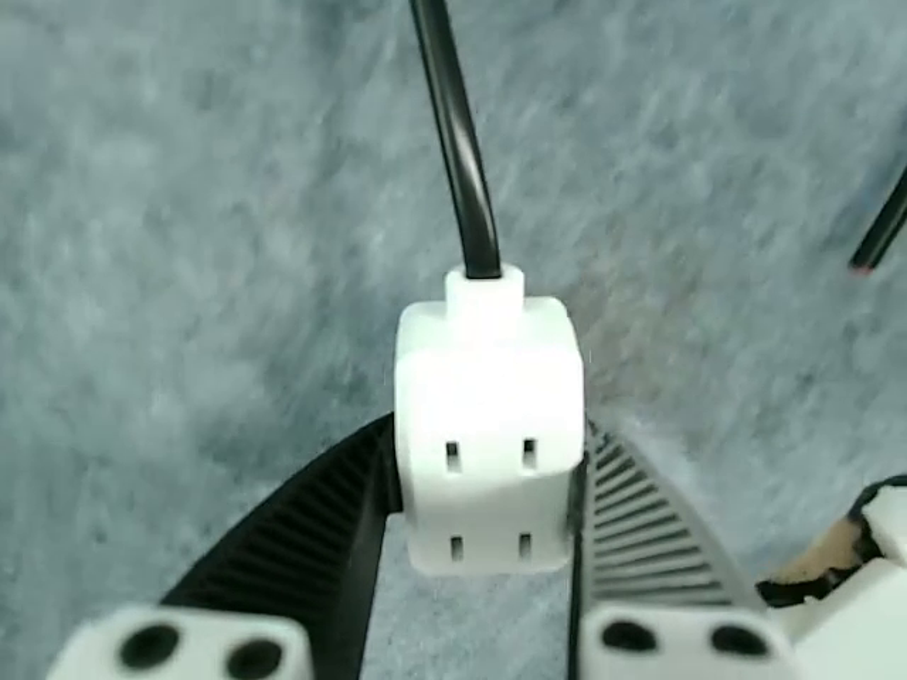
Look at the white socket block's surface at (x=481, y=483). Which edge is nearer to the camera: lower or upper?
The upper edge.
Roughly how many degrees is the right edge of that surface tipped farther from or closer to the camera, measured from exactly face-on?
1° closer to the camera.
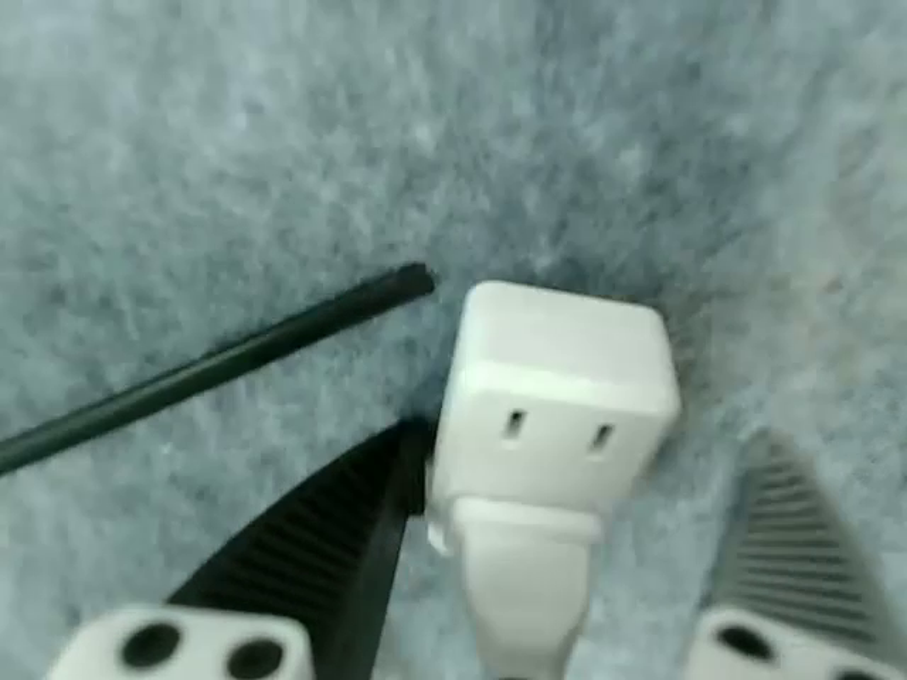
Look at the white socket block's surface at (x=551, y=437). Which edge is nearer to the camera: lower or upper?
The upper edge.
